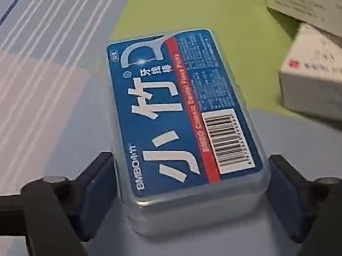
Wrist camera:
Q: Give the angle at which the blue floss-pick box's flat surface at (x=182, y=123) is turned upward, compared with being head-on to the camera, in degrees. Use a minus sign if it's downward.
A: 33
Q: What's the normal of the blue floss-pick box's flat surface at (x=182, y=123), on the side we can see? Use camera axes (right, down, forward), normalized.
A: [-0.03, -0.53, -0.85]
